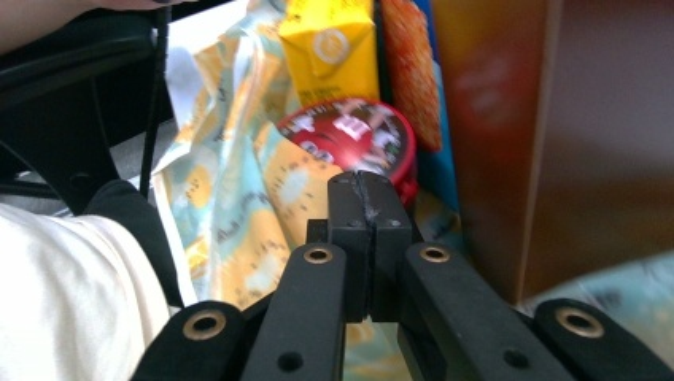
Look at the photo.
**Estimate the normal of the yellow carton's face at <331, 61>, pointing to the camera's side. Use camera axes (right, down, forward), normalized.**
[-0.10, 0.74, -0.67]

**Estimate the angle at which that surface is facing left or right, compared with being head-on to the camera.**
7° left

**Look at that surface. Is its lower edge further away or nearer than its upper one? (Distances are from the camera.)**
further away

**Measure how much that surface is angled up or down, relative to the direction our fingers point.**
30° down

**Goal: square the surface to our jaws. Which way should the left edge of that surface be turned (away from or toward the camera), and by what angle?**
turn it 6° toward the camera

